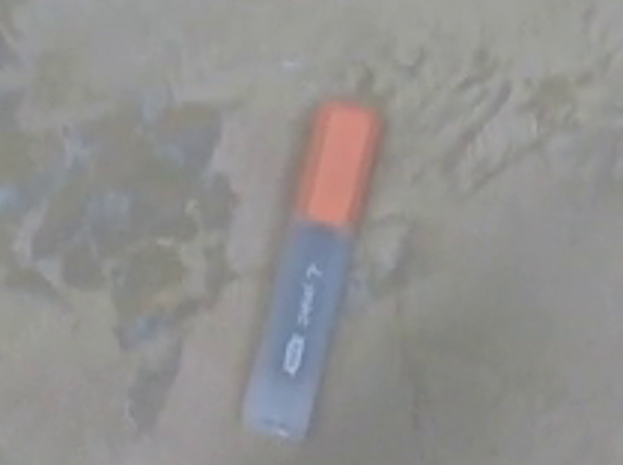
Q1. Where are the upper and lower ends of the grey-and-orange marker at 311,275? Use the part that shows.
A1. 353,103 and 272,436

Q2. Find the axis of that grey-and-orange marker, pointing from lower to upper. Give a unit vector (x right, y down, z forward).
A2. (0.23, -0.93, 0.27)

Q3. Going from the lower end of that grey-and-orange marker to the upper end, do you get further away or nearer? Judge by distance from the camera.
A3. further away

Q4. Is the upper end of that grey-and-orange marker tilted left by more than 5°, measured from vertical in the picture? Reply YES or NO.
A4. NO

